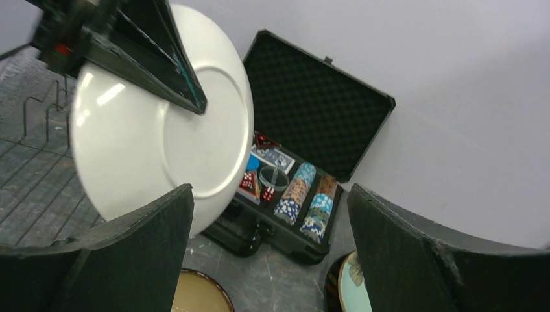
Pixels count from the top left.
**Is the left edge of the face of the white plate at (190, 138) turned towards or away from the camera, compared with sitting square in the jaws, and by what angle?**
towards the camera by 60 degrees

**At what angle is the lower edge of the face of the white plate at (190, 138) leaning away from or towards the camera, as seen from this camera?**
away from the camera by 7 degrees

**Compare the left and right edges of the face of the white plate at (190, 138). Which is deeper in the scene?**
the right edge

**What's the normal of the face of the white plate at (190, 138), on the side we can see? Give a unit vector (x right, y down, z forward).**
(0.87, 0.12, -0.48)

